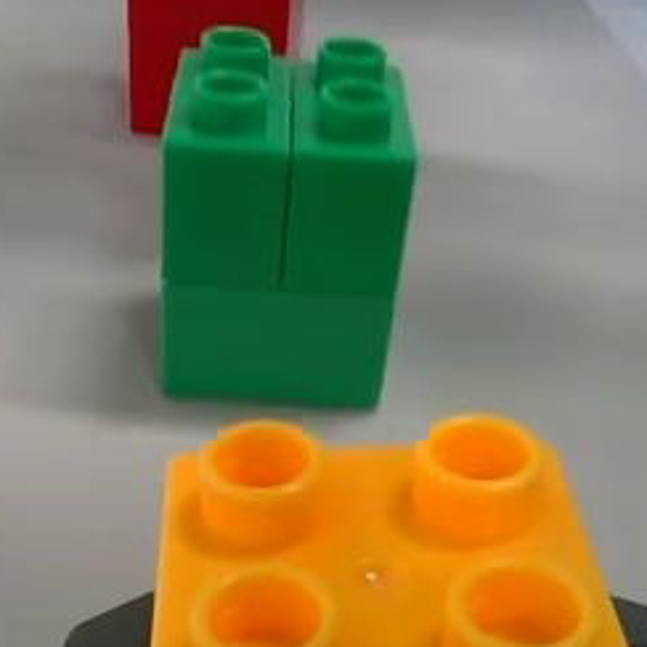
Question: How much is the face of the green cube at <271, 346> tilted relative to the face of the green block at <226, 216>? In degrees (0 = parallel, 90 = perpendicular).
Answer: 3 degrees.

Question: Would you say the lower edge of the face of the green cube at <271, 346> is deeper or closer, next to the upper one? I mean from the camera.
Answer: Deeper.

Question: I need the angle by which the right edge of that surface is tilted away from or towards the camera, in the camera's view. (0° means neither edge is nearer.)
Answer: 0 degrees.

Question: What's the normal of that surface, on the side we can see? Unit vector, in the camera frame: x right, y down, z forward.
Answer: x=0.04, y=0.50, z=-0.87

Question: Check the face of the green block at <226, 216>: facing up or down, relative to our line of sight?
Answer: Down.

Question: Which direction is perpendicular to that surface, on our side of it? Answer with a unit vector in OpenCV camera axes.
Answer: x=0.05, y=0.45, z=-0.89

